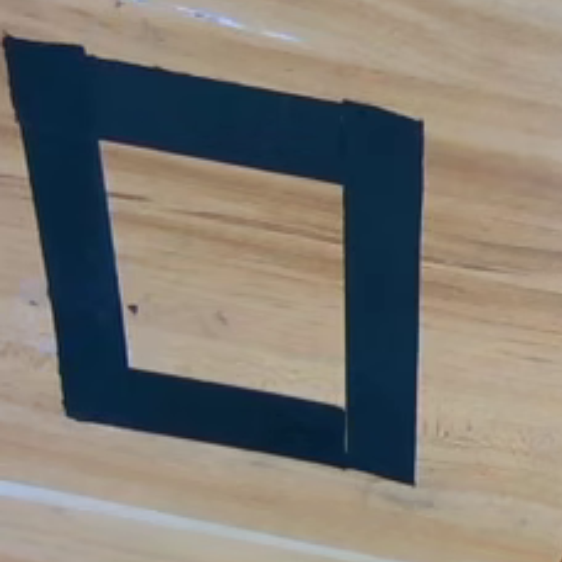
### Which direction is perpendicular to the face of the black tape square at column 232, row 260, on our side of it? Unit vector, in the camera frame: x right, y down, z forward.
x=-0.50, y=0.32, z=-0.80

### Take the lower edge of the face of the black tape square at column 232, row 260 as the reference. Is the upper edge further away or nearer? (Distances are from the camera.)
Nearer.

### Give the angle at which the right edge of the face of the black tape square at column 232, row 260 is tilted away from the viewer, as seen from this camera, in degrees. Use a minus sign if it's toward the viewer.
-34

